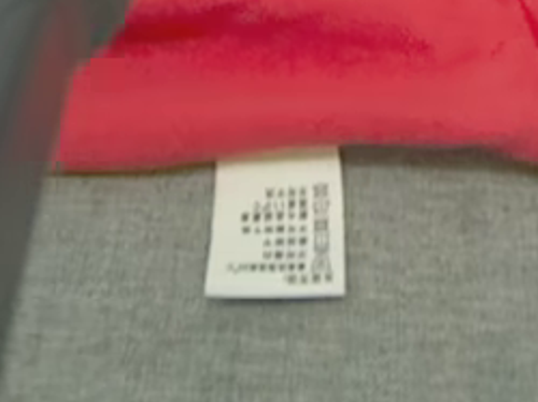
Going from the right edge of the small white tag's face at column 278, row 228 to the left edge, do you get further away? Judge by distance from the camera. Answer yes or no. Yes
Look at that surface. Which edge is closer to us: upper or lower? Lower
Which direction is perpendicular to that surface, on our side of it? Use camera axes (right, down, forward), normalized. (-0.16, -0.47, -0.87)
